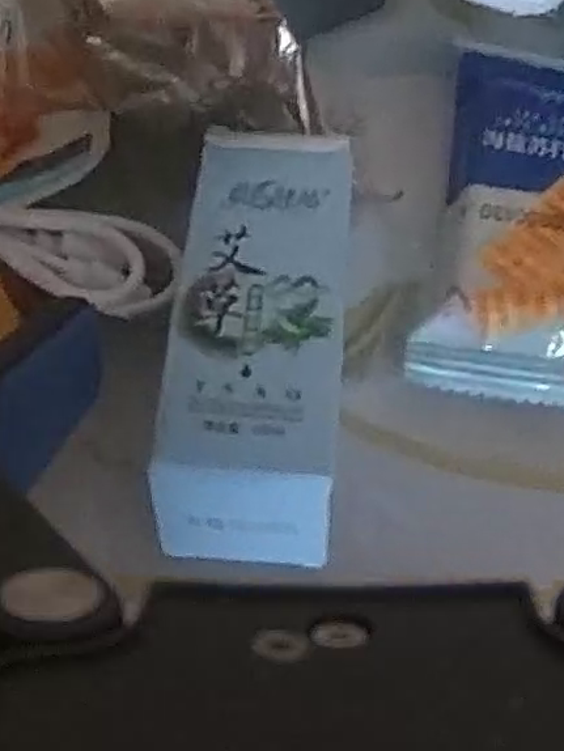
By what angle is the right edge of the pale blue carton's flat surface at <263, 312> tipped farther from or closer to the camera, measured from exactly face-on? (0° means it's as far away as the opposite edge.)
Closer by 2°.

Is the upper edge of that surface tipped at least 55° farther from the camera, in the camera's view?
No.

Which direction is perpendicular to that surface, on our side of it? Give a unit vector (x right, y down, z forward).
(-0.02, -0.45, -0.89)

